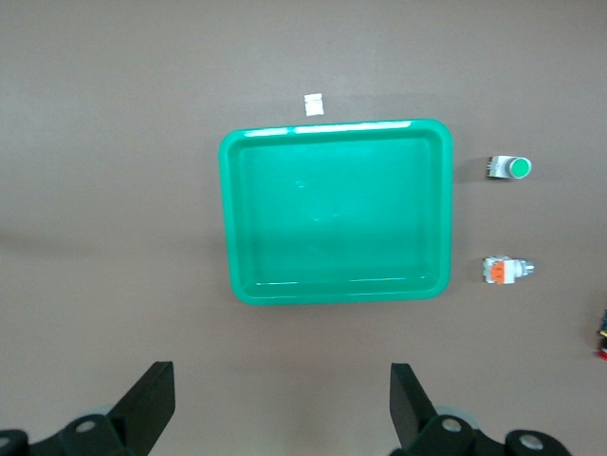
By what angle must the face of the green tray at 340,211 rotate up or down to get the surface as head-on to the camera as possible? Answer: turn it 10° up
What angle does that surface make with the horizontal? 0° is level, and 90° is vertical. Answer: 0°
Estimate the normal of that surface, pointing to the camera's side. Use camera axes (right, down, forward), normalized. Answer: (-0.06, 0.22, -0.97)
